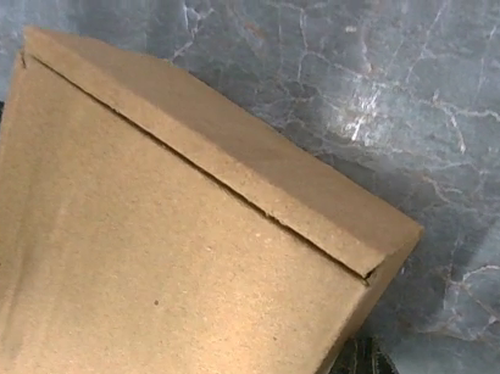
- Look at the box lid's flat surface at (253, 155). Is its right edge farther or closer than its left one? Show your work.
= Normal (right, down, forward): [0.42, -0.86, -0.29]
Result: Farther.
